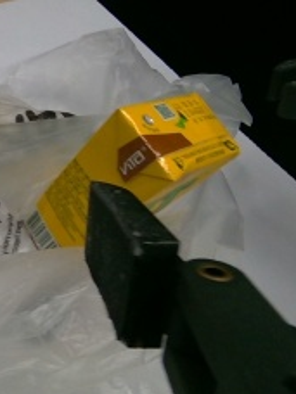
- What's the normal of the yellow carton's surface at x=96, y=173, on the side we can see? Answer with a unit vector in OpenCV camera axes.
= x=-0.53, y=0.27, z=-0.80
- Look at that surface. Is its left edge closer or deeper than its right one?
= Deeper
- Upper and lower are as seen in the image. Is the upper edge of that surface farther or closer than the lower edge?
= Closer
